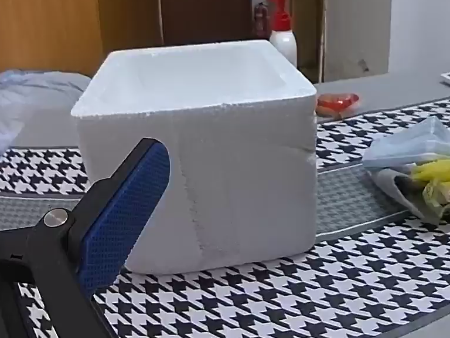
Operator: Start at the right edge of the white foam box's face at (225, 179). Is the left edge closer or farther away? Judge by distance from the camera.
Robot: closer
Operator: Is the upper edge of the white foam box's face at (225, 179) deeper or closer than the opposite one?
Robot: closer
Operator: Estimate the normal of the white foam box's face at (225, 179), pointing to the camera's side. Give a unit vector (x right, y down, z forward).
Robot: x=0.17, y=0.53, z=-0.83
